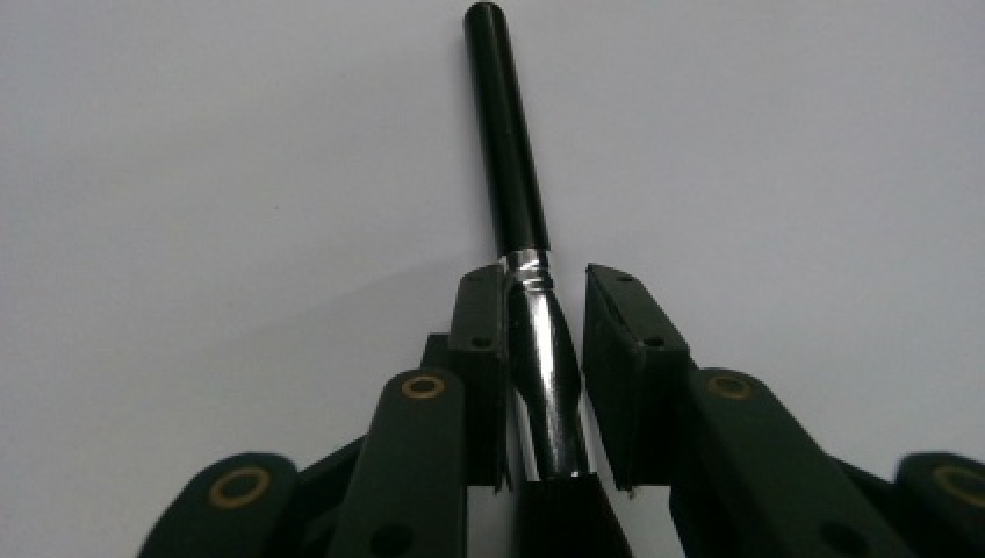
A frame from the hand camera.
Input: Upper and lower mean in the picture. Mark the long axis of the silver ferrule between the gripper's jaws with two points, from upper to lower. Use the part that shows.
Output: (523, 250) and (565, 478)
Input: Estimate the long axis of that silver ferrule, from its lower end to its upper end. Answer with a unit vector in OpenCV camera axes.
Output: x=-0.16, y=-0.95, z=0.28
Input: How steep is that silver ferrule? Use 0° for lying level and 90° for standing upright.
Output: 3 deg
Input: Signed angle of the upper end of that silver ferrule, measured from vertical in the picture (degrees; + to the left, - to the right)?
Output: 11
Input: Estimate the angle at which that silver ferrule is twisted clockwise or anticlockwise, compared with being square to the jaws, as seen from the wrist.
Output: anticlockwise by 11 deg
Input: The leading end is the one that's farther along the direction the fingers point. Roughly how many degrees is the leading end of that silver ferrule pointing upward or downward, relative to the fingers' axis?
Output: up by 56 deg
